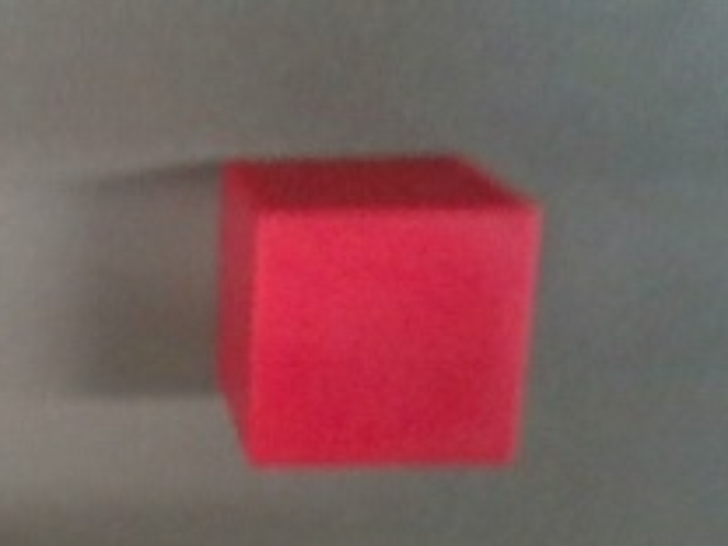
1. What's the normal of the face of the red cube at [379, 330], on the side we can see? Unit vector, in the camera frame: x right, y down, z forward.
(0.22, 0.22, -0.95)
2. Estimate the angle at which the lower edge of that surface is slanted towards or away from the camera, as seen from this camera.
away from the camera by 15 degrees
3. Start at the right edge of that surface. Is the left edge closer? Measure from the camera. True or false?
true
